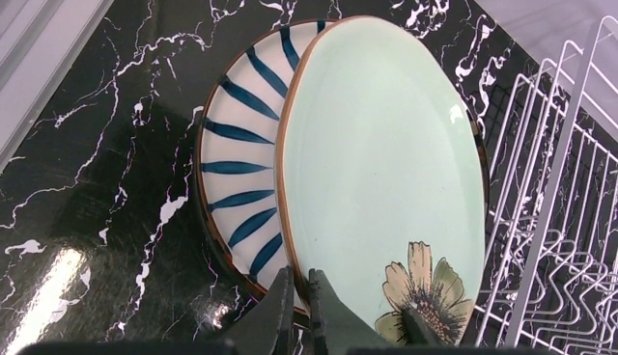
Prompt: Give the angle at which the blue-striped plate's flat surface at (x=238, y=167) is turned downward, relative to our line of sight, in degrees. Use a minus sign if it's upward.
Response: -11

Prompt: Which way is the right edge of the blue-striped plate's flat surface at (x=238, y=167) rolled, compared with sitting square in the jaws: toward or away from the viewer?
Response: away from the viewer

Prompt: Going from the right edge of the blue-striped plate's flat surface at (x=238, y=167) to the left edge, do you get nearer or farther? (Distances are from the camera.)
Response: nearer

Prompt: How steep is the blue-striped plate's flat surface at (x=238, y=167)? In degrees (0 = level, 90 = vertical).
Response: 4°

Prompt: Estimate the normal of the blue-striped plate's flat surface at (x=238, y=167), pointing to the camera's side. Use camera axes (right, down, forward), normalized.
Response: (0.48, -0.15, -0.86)

